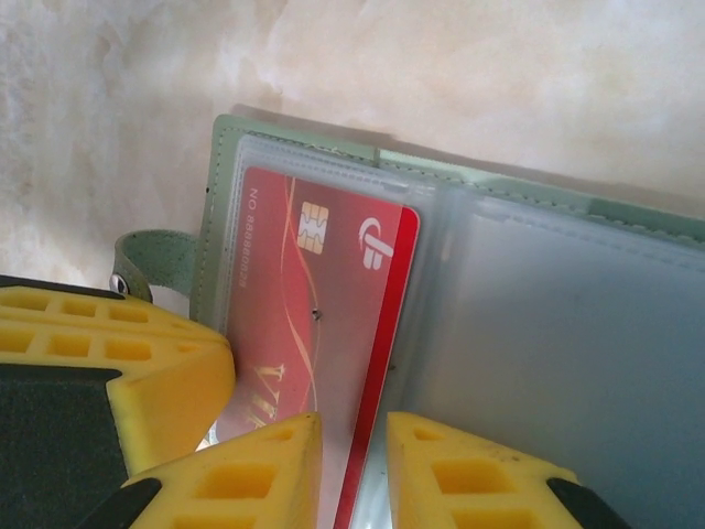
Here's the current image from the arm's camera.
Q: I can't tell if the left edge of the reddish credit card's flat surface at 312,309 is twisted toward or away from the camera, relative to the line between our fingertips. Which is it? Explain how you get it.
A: Normal (right, down, forward): [-0.62, 0.06, -0.78]
Line between the fingertips: [1.00, 0.00, 0.00]
Result: Away from the camera
